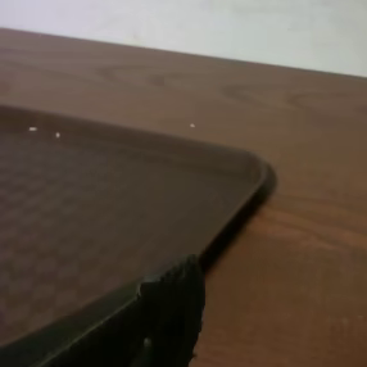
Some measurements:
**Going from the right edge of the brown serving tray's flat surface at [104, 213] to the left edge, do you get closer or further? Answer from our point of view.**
further

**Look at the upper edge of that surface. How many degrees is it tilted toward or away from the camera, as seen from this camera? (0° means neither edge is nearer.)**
away from the camera by 53 degrees

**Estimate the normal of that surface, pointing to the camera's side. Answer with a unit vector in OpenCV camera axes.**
(-0.20, -0.80, -0.56)

